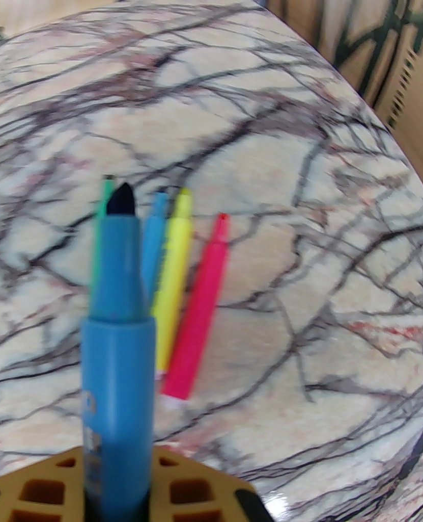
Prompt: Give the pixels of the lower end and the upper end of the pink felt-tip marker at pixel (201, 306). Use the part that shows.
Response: (173, 397) and (224, 213)

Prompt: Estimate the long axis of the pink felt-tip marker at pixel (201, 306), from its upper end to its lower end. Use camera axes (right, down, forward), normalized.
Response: (-0.23, 0.89, -0.38)

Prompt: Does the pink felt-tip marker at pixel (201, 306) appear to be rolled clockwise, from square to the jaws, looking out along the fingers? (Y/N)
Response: Y

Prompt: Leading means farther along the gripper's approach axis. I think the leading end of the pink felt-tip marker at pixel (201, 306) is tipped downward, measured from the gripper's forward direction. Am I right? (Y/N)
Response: N

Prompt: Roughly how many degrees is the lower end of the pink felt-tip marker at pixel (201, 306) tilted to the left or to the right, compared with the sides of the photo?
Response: 16 degrees to the left

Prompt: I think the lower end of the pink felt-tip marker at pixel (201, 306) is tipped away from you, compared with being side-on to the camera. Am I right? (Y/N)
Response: N

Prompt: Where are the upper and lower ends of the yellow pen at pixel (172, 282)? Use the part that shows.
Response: (183, 188) and (158, 376)

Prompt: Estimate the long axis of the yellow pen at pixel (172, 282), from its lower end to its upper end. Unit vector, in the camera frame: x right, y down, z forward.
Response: (0.08, -0.93, 0.37)

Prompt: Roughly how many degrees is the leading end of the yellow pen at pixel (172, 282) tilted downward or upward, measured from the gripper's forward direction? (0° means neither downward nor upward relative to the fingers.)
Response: 43 degrees upward

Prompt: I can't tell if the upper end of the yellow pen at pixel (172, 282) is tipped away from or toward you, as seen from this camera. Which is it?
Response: away from me

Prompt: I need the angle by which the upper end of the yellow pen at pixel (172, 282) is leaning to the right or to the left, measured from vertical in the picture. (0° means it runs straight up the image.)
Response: 8 degrees to the right

